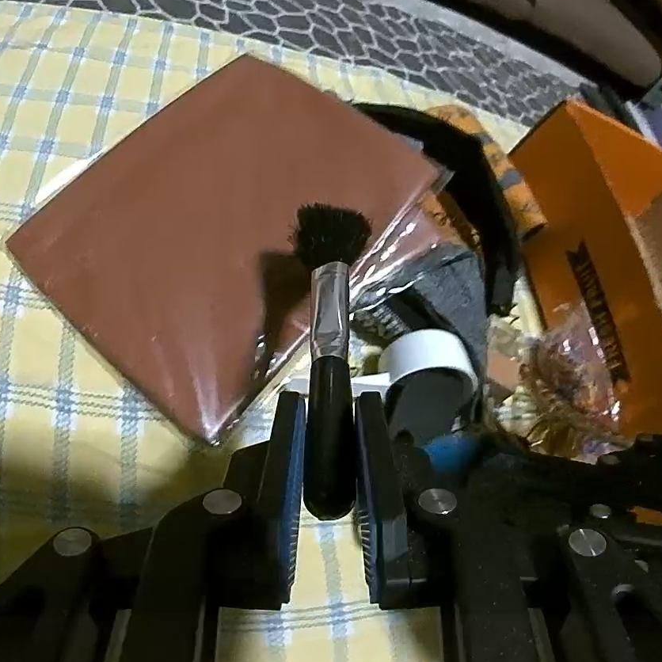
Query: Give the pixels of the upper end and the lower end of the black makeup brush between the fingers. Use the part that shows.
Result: [331, 204] and [327, 519]
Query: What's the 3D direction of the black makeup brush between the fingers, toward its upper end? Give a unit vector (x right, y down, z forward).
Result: x=0.01, y=-0.80, z=0.60
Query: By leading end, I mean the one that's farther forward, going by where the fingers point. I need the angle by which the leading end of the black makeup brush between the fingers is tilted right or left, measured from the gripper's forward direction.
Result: 1 deg right
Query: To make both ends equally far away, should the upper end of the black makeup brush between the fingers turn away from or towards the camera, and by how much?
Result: turn it 38 deg towards the camera
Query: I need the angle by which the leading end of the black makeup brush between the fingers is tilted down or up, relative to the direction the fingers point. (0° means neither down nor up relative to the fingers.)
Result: 32 deg up
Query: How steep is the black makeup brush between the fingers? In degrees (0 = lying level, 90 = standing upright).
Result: 11 deg
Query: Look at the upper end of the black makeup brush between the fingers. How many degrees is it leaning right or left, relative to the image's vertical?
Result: 1 deg right
